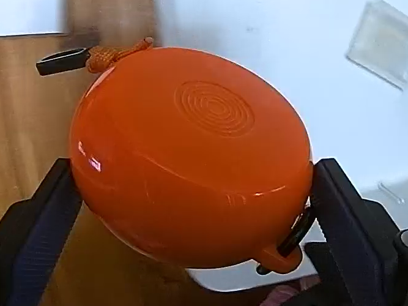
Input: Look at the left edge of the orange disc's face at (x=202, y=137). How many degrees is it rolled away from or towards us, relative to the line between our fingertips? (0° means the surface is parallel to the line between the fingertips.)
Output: 14 deg towards us
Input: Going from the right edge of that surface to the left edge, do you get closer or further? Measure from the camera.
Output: closer
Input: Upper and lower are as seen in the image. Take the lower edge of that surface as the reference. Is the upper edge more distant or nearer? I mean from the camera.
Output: more distant
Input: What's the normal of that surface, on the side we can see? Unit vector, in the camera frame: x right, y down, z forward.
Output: (0.28, -0.57, -0.77)
